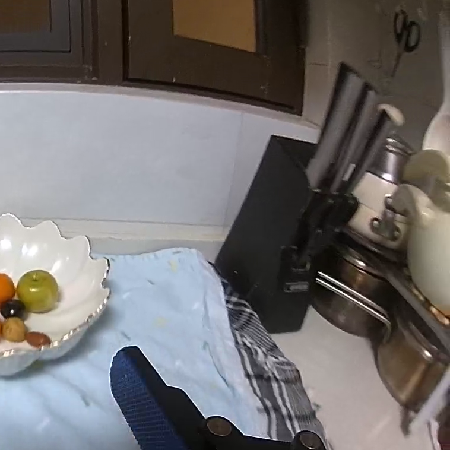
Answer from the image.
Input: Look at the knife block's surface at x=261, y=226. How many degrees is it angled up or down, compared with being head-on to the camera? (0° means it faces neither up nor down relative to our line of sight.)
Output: 3° up.
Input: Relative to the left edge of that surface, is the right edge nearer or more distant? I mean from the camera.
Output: Nearer.
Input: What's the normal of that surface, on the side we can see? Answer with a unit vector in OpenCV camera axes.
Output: [-0.87, -0.03, -0.49]
